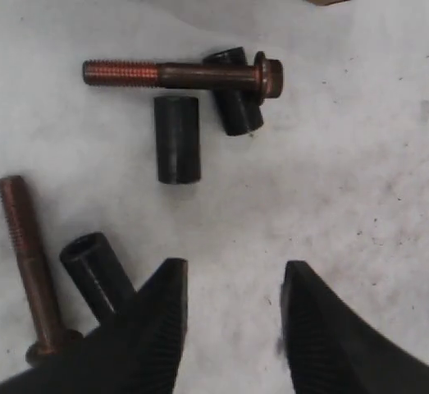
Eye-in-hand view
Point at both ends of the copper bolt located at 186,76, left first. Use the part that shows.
82,71 and 283,80
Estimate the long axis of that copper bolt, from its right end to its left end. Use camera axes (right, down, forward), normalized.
(-0.99, 0.02, -0.15)
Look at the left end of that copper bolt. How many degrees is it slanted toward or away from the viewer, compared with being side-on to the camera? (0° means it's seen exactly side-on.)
toward by 5°
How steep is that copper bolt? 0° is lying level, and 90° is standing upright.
17°
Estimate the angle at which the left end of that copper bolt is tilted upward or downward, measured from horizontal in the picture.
up by 2°
